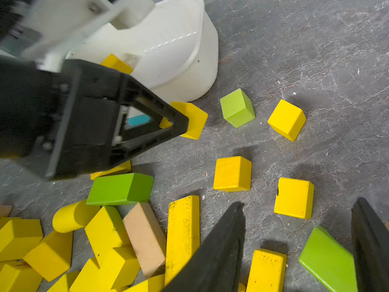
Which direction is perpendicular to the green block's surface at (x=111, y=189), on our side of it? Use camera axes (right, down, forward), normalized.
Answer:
x=-0.59, y=-0.31, z=-0.75
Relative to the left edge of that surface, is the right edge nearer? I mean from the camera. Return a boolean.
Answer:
True
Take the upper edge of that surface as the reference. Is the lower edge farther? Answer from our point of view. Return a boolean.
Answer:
False
